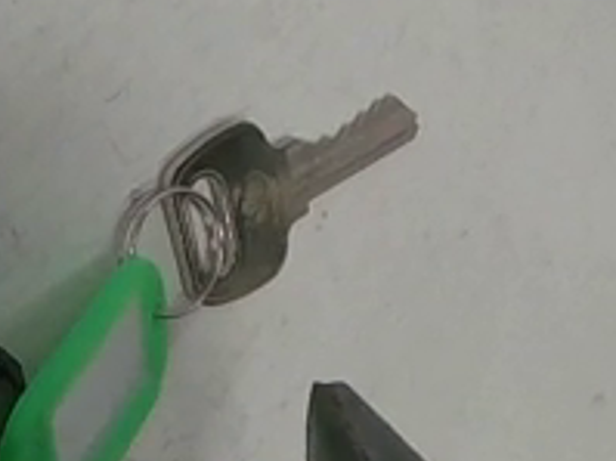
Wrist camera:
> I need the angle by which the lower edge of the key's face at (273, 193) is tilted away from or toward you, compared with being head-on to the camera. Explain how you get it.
Normal (right, down, forward): (0.72, 0.11, -0.68)
Result: 7 degrees away from me
